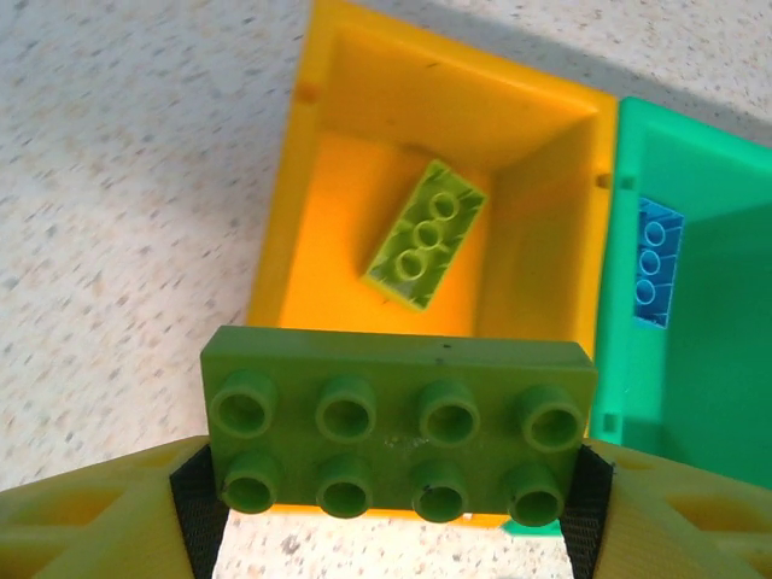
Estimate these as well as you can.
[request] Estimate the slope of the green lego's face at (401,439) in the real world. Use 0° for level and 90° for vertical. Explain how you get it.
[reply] Normal (right, down, forward): (-0.03, 0.30, -0.95)
Up: (0.27, -0.07, -0.96)
Result: 27 deg.
